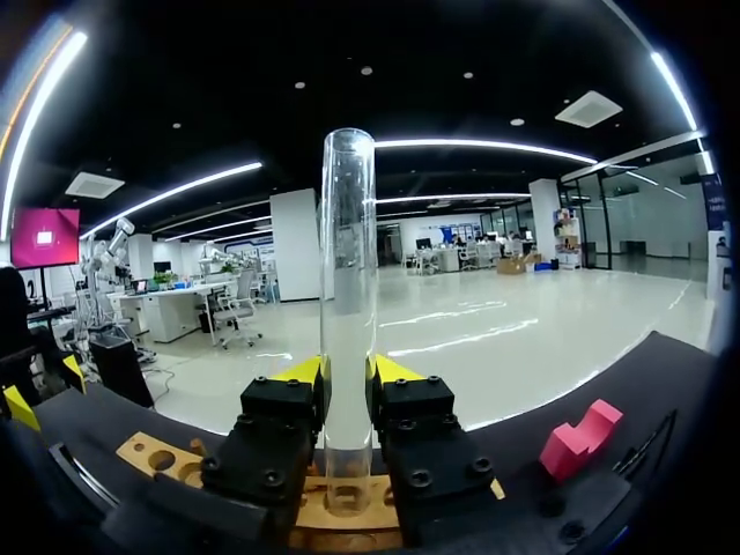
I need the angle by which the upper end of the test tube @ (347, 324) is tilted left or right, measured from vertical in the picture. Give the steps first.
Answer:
Ends: upper (350, 128); lower (348, 515)
Result: 0 degrees
